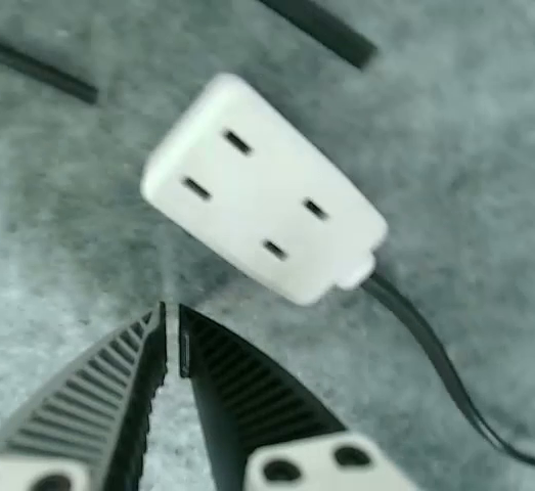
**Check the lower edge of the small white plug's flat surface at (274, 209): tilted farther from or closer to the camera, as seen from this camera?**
Farther.

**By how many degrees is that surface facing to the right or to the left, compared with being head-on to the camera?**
5 degrees right.

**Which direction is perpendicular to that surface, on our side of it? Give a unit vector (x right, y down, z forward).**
[0.07, 0.49, -0.87]

